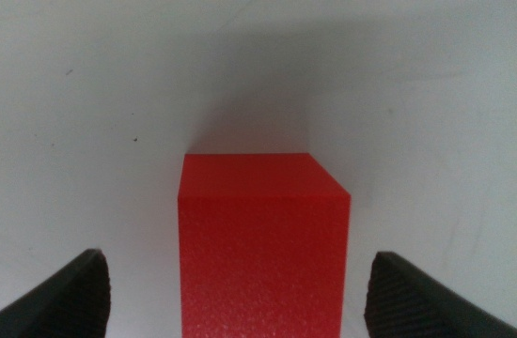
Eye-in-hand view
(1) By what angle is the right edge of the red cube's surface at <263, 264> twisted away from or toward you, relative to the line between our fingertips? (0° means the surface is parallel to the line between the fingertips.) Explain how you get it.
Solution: Normal (right, down, forward): x=0.11, y=0.25, z=-0.96
Line between the fingertips: x=1.00, y=0.01, z=0.10
Result: Away by 1°.
